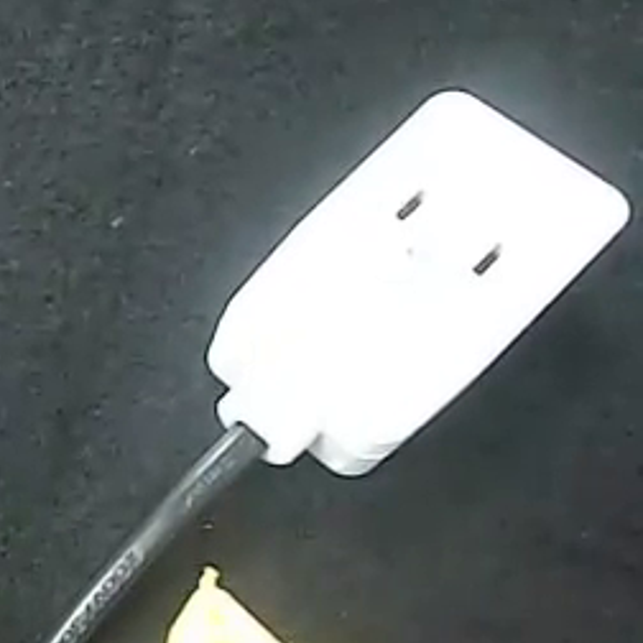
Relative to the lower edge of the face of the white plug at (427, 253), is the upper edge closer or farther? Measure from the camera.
Farther
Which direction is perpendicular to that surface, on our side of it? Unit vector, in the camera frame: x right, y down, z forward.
[0.24, -0.38, -0.89]
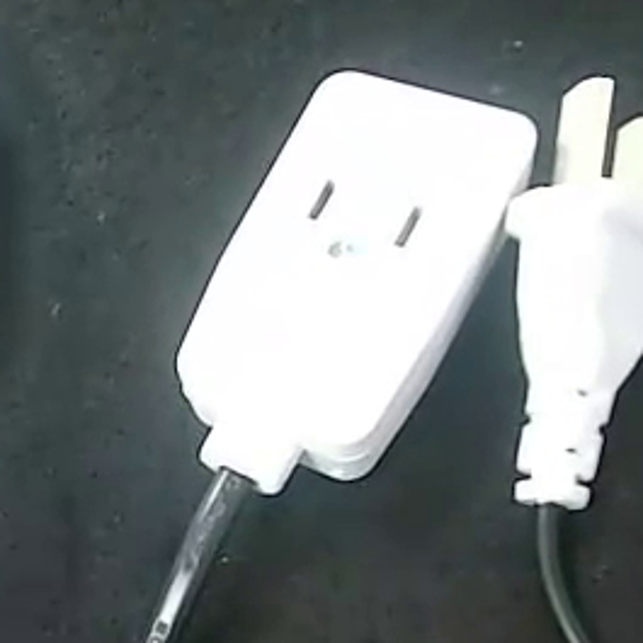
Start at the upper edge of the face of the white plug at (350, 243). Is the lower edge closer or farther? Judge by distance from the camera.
Closer
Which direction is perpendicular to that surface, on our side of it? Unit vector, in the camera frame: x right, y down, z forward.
[-0.03, -0.42, -0.91]
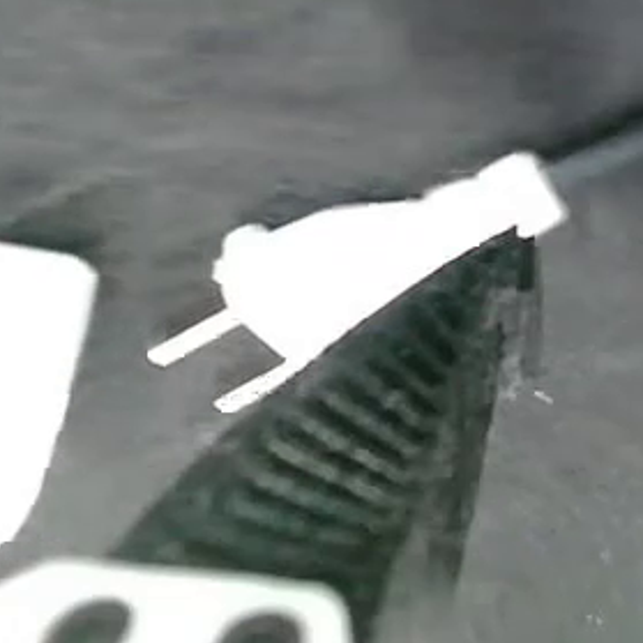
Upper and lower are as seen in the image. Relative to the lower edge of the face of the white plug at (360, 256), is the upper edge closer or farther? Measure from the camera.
Closer
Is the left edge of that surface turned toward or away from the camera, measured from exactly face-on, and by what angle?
1 degree away from the camera
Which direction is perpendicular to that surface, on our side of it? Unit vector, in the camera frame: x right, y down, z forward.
[-0.03, 0.80, -0.60]
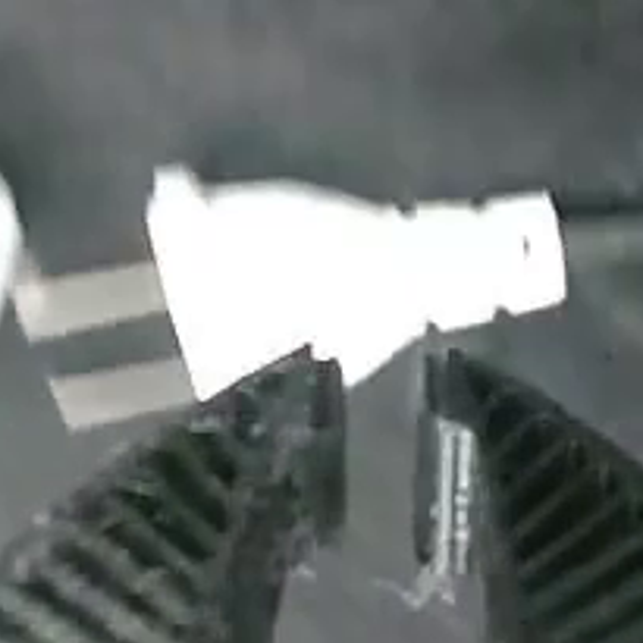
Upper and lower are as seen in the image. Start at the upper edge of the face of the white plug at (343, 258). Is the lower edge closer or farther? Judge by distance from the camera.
Farther
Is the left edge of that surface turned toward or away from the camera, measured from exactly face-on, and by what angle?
3 degrees away from the camera
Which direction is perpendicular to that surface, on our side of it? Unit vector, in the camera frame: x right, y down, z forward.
[-0.05, 0.61, -0.79]
